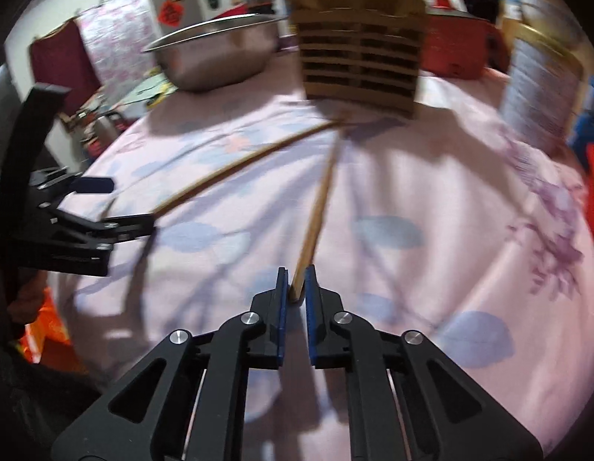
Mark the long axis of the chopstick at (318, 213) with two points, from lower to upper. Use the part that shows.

(292, 301) and (341, 124)

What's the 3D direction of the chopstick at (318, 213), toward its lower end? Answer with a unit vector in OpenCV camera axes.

(-0.27, 0.83, -0.49)

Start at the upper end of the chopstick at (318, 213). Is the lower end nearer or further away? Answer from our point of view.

nearer

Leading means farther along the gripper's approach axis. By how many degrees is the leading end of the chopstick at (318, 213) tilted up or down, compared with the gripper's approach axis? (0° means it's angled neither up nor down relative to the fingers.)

41 degrees up

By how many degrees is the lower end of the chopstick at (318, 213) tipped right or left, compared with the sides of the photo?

16 degrees left

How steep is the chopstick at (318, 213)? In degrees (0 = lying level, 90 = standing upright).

0 degrees

